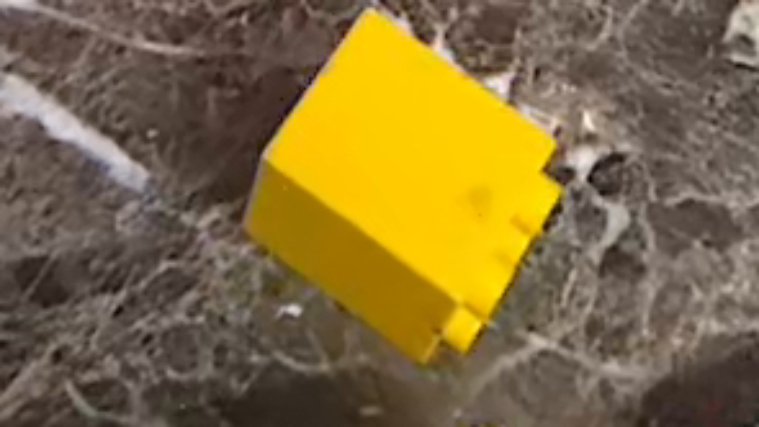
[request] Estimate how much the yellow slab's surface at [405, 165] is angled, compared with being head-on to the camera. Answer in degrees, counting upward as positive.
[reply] 21
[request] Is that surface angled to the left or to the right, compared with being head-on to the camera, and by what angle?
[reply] 11 degrees right
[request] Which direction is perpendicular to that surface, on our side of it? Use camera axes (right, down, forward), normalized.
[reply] [0.16, -0.33, -0.93]
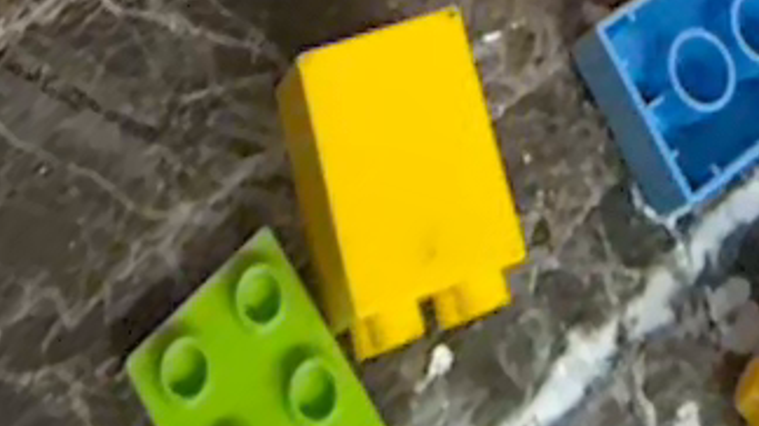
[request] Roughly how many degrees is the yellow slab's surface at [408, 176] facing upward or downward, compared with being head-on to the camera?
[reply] 7 degrees up
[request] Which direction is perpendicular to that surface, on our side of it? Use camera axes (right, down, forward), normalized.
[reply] [0.19, -0.11, -0.97]
